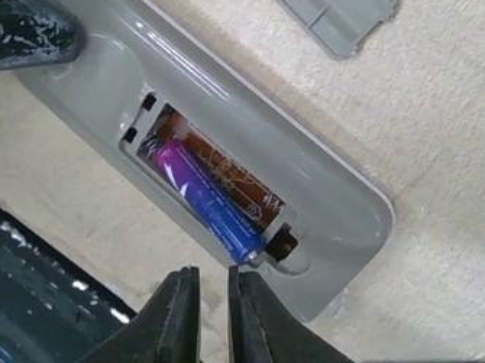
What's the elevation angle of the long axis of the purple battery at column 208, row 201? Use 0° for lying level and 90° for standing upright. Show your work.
Ends: upper column 162, row 145; lower column 255, row 258
Axis, lower to upper (right, down, forward): (-0.63, -0.74, 0.22)
Up: (-0.41, 0.29, -0.86)
Result: 9°.

